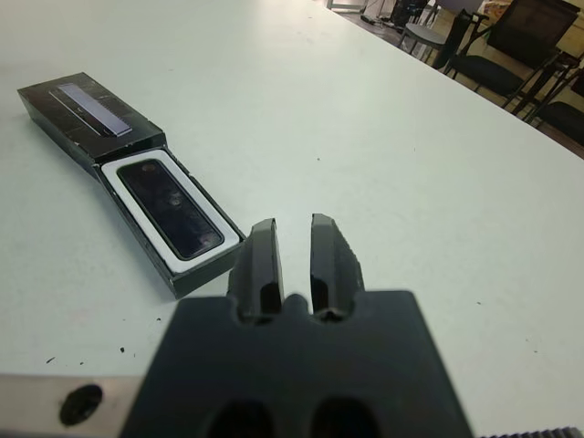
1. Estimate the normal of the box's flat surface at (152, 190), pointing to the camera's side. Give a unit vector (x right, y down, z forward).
[0.18, -0.64, -0.75]
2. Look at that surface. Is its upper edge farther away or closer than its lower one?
Farther away
